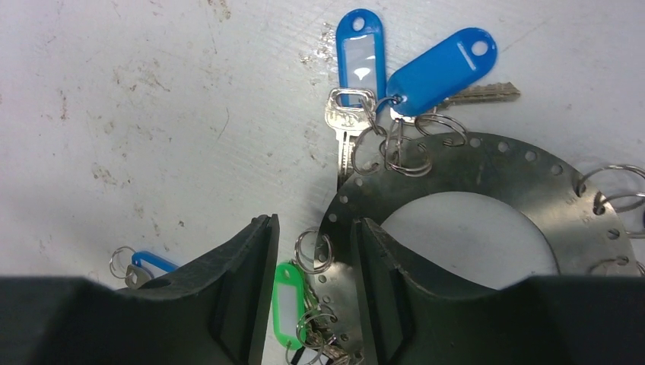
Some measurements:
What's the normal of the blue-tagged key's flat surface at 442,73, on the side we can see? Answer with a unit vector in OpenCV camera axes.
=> [-0.24, 0.16, -0.96]
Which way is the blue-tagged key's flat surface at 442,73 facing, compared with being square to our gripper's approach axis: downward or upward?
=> Up.
